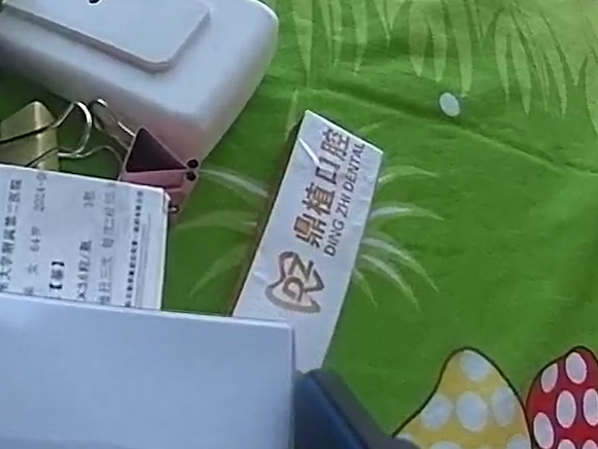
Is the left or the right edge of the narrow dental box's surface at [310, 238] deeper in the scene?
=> the right edge
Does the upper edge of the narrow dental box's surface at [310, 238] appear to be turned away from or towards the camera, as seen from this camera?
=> away from the camera
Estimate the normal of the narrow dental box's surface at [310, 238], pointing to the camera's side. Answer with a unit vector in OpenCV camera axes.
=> x=0.34, y=-0.35, z=-0.87
